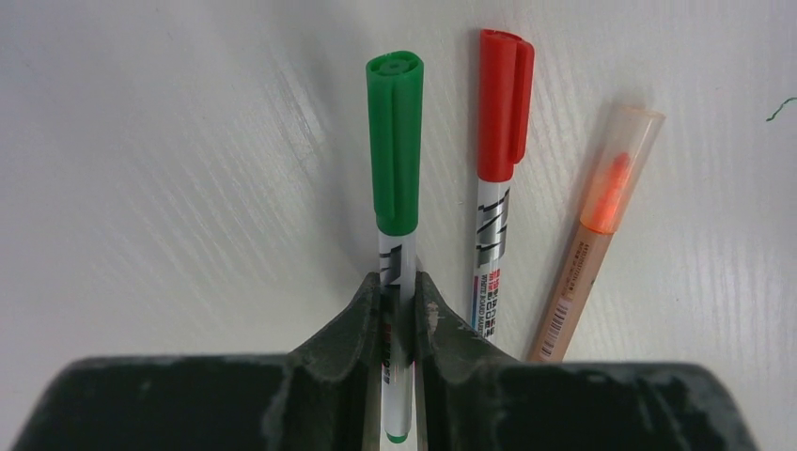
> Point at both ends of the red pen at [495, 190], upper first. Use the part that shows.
[509, 30] and [481, 340]
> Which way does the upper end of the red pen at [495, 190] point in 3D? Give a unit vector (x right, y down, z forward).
x=-0.03, y=-0.88, z=-0.48
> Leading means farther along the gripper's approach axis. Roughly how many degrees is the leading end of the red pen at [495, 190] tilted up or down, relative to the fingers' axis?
68 degrees up
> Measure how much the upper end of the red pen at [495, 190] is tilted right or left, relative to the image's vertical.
5 degrees right
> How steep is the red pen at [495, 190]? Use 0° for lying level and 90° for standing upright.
0 degrees
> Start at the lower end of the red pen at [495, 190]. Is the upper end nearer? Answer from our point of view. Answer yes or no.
Yes
